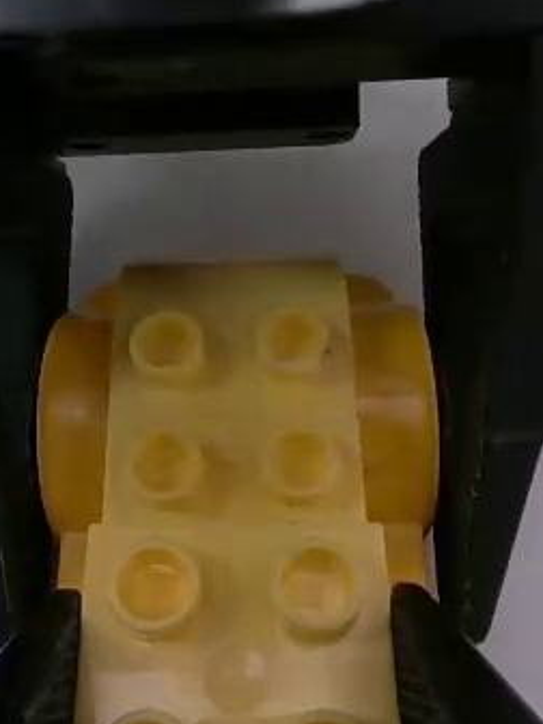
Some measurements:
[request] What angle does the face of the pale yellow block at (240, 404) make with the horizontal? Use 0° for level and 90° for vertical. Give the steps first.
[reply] Normal (right, down, forward): (0.04, -0.50, -0.87)
Up: (0.05, -0.45, -0.89)
Result: 3 degrees
